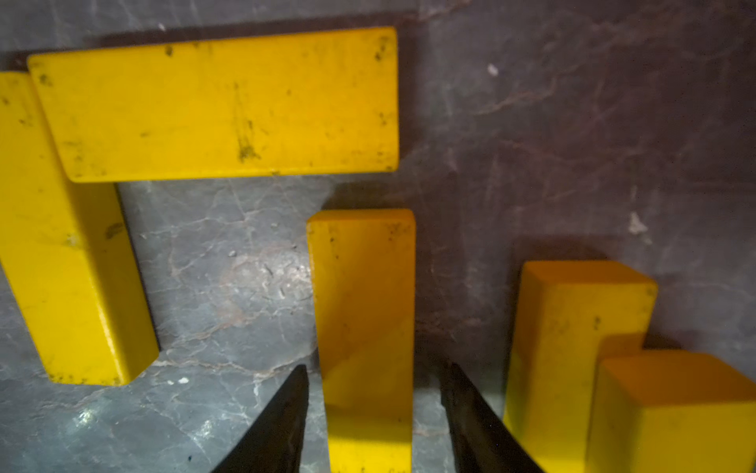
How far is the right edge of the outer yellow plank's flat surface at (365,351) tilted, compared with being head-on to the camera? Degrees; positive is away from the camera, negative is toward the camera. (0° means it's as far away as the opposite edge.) -6
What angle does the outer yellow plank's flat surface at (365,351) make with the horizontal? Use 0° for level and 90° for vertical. 0 degrees.
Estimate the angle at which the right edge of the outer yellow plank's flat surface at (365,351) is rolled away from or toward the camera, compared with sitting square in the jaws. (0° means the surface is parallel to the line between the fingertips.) Toward by 3 degrees.
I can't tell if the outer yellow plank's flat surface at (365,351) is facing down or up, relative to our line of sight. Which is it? Down.
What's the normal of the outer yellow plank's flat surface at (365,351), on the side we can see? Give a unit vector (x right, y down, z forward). [-0.05, 0.28, -0.96]
